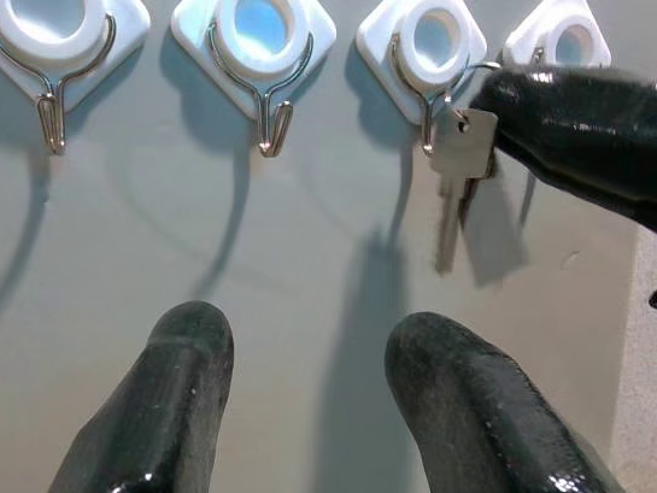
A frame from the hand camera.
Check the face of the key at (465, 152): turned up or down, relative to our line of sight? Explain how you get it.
Normal (right, down, forward): (-0.88, 0.33, -0.33)
Result: down
